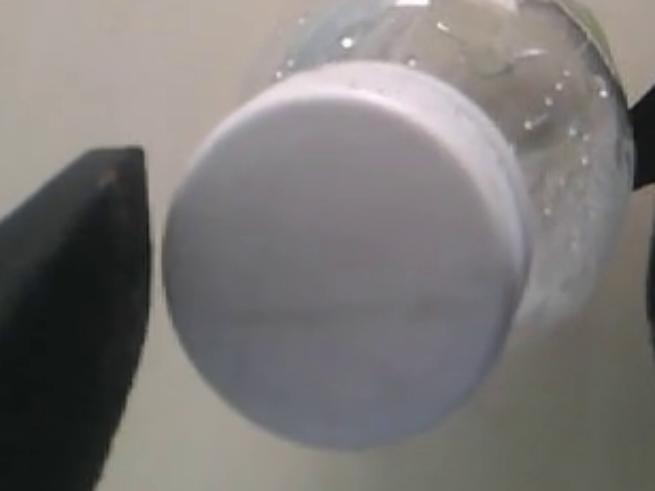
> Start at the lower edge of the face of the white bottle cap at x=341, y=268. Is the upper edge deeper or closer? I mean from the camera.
Closer.
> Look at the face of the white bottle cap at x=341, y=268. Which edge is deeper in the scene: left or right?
Left.
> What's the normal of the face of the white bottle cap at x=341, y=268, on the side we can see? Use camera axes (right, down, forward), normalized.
(-0.24, 0.18, -0.95)
